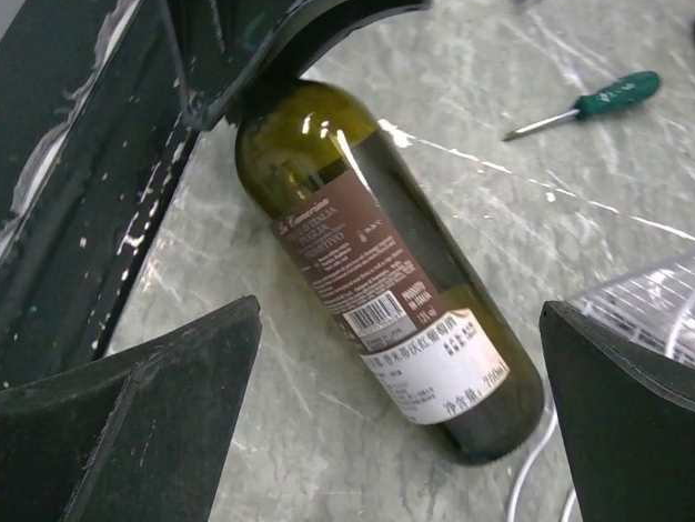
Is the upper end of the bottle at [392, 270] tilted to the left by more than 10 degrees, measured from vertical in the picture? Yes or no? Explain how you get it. Ends: upper [275, 89]; lower [509, 452]
Result: yes
